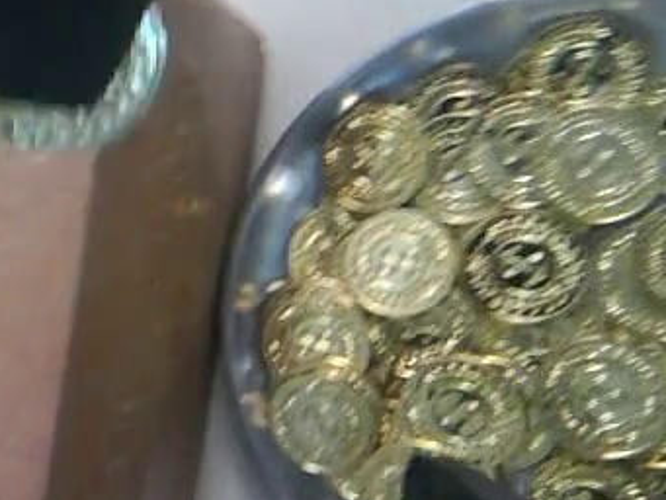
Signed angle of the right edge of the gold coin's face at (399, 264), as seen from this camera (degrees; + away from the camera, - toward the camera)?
-12
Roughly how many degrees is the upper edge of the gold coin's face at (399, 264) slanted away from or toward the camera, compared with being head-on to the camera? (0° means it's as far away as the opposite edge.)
Away by 10 degrees.
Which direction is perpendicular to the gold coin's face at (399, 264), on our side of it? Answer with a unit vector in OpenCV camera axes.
(-0.26, -0.18, -0.95)
